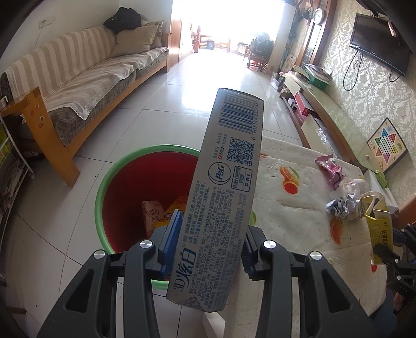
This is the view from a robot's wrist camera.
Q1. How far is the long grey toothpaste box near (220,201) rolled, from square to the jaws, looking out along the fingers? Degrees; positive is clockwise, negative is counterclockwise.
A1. 15

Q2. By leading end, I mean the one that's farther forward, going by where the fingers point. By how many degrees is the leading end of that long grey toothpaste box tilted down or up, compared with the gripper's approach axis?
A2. 60° up

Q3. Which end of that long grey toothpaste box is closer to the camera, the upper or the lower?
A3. The lower end

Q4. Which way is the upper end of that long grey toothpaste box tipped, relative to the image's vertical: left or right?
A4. Right

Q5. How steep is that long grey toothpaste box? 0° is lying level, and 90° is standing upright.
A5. 22°

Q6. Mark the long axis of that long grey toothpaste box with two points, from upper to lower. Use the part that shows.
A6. (241,91) and (192,309)

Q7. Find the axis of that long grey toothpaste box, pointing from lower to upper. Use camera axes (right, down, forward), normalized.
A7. [0.23, -0.93, 0.29]

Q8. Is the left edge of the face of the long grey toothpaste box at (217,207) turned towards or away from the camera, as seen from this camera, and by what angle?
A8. 6° towards the camera

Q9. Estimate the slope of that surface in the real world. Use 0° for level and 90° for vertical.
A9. 22°

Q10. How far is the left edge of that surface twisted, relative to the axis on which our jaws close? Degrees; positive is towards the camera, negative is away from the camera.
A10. 2

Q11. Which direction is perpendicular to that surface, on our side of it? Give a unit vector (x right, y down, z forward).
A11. [0.05, -0.29, -0.96]

